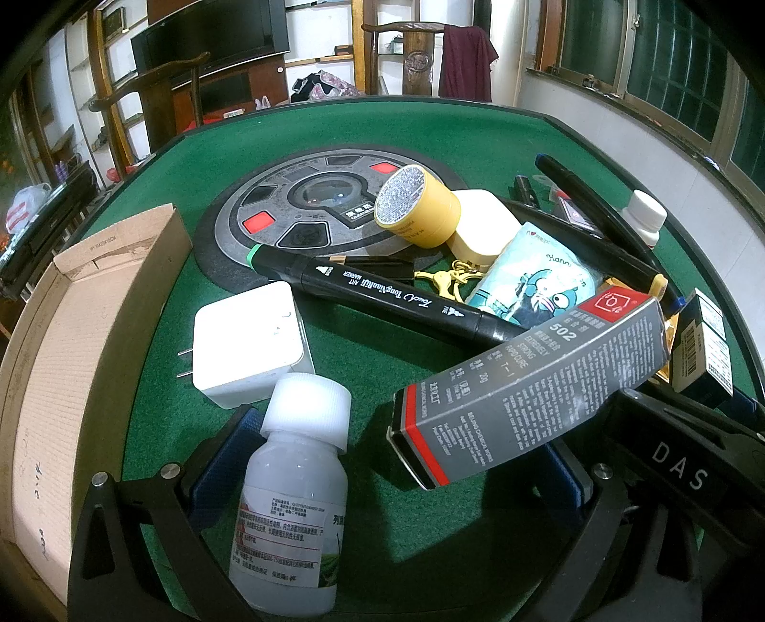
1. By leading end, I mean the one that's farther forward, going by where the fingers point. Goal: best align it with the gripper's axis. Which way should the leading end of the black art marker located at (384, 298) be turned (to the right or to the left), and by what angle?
Turn it 68 degrees to the right.
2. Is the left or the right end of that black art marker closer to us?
The right end.
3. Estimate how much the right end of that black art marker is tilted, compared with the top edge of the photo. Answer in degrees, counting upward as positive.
-19
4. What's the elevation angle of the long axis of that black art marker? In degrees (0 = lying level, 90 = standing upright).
1 degree.
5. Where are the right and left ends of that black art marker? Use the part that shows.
(519, 347) and (248, 253)
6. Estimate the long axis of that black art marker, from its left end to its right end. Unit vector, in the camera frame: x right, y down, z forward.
(0.90, 0.32, -0.30)
